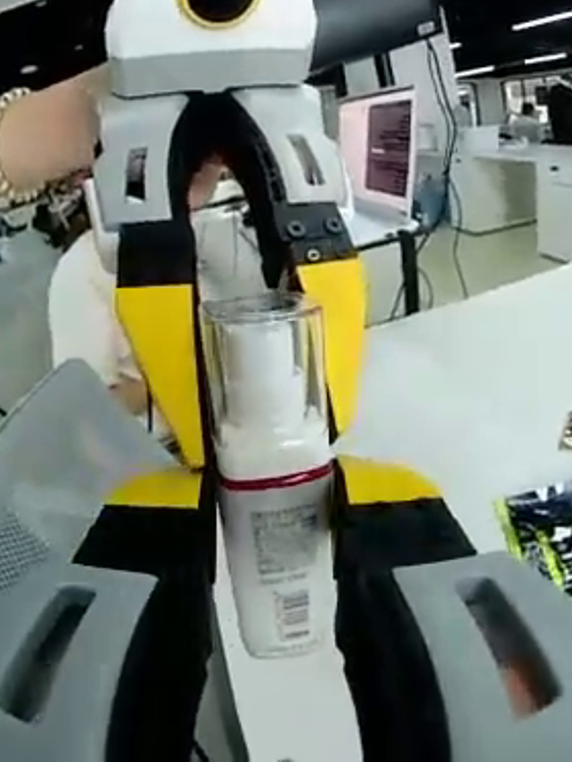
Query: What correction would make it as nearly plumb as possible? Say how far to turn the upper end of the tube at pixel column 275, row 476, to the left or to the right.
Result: Turn it to the left by 8°.
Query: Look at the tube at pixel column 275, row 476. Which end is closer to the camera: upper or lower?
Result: The upper end.
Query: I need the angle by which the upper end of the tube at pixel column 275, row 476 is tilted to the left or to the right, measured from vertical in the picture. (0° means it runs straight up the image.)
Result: To the left by 5°.
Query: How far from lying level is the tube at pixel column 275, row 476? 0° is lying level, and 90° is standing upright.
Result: 75°.
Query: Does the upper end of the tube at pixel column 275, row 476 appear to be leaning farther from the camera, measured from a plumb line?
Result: Yes.
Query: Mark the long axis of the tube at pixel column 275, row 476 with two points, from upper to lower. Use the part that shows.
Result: column 261, row 293 and column 291, row 655
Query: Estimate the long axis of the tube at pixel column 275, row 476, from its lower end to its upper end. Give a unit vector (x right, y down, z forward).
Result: (-0.07, -0.96, -0.28)
